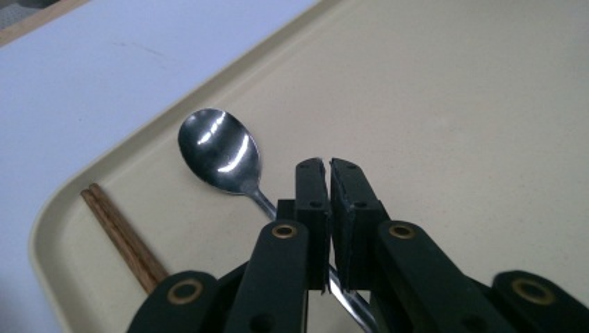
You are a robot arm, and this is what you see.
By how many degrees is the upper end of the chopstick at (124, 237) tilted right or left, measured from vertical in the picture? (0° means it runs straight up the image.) left by 37 degrees
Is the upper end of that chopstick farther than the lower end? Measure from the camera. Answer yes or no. yes
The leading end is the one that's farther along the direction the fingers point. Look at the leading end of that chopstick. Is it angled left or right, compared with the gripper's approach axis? left
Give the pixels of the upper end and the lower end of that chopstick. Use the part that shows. (86, 186) and (159, 285)
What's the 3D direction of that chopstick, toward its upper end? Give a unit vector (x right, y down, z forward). [-0.72, -0.53, 0.44]
